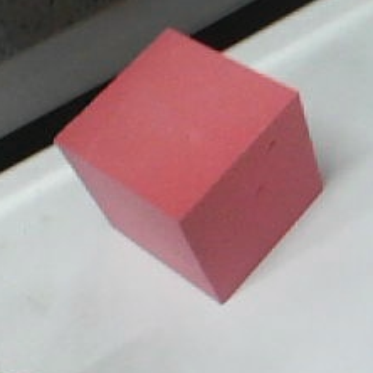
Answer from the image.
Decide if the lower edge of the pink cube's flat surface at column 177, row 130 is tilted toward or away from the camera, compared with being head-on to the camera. toward
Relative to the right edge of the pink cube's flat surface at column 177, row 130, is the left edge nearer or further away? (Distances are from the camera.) further away
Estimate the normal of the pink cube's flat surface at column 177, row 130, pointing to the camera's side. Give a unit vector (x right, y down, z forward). x=-0.28, y=-0.54, z=-0.80
